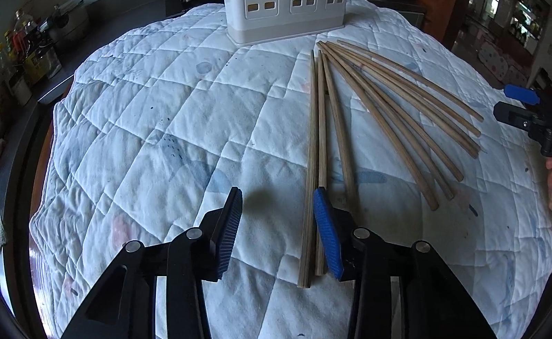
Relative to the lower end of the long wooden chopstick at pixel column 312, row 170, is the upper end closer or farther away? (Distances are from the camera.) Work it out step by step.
Ends: upper column 313, row 51; lower column 303, row 288
Axis, lower to upper (right, down, forward): [0.13, -0.86, 0.49]
Result: Farther away.

